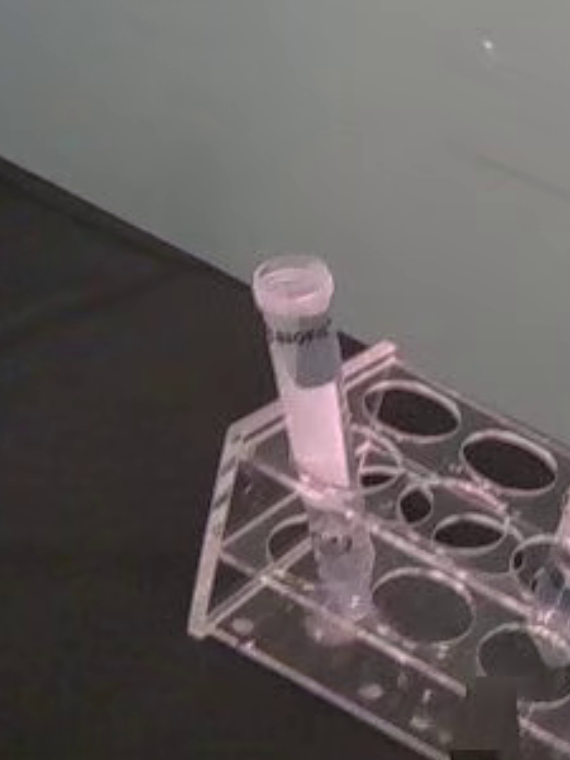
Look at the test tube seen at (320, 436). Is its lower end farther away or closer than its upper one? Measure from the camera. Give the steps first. Ends: lower (353, 618); upper (287, 255)
Axis, upper to lower (right, down, forward): x=0.16, y=0.87, z=0.47
Result: Farther away
